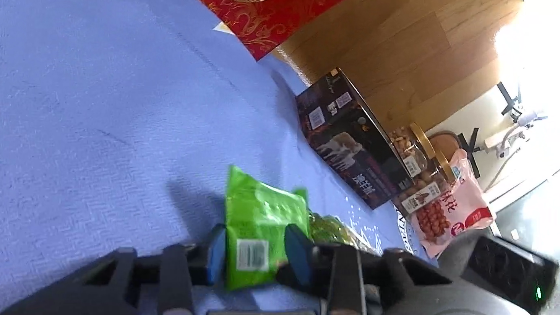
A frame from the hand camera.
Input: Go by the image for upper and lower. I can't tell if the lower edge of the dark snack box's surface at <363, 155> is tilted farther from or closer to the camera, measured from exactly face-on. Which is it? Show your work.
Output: Normal (right, down, forward): x=0.08, y=0.63, z=-0.77
Result: farther
